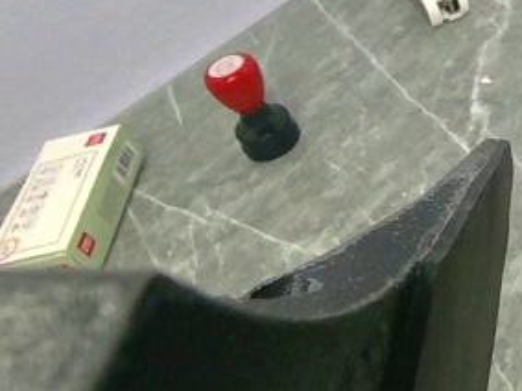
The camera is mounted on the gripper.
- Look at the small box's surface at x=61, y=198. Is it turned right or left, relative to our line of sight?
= Left
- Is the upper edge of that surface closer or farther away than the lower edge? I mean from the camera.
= Farther away
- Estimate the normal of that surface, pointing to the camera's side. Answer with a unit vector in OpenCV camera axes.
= (-0.43, -0.62, -0.66)
